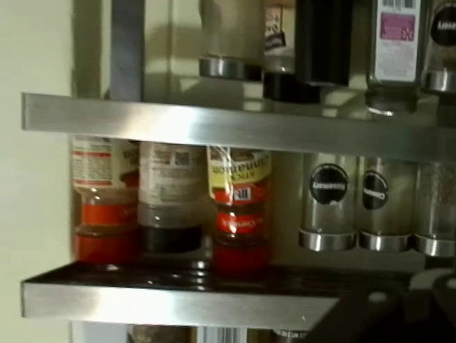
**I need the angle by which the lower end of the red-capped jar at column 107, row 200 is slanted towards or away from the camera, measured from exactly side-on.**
Away by 11°

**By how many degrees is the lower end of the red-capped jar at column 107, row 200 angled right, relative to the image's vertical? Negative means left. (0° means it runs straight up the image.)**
4

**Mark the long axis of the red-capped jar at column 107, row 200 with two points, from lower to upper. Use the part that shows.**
column 112, row 264 and column 102, row 135

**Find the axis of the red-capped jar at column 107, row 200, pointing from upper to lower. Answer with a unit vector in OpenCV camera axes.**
x=0.02, y=0.99, z=0.14

